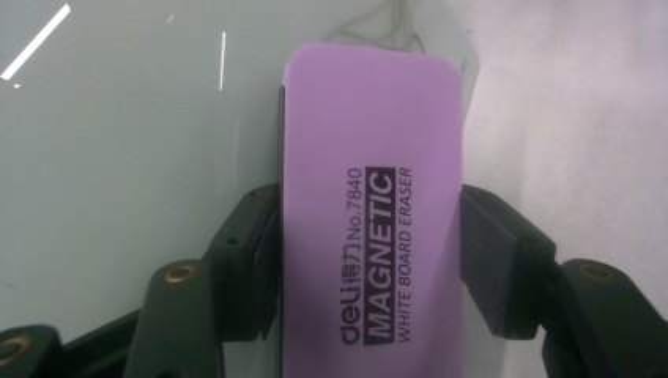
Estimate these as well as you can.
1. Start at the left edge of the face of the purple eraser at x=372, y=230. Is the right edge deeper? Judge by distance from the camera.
Yes.
